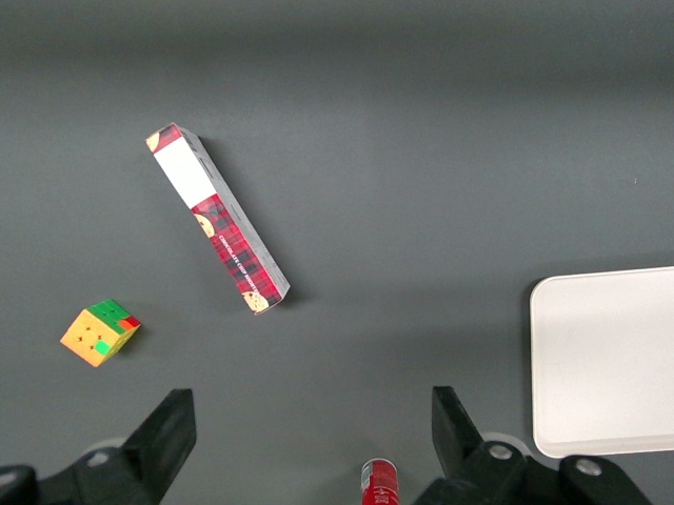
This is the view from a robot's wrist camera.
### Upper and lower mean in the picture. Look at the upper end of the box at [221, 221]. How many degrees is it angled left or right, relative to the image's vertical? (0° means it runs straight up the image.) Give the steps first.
Ends: upper [165, 126]; lower [272, 306]
Result: 31 degrees left.

